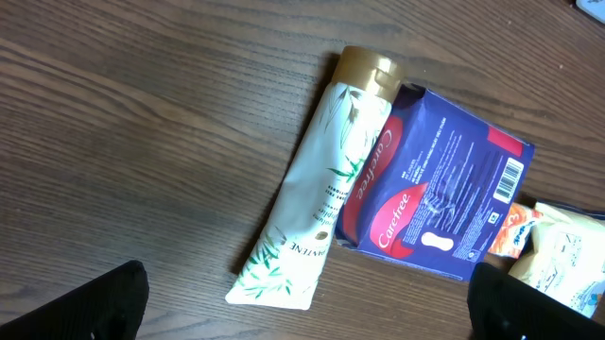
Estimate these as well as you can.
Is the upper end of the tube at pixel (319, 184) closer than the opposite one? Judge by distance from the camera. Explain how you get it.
Ends: upper (372, 51); lower (264, 319)
Axis, lower to upper (right, down, forward): [0.35, -0.91, -0.21]
Result: yes
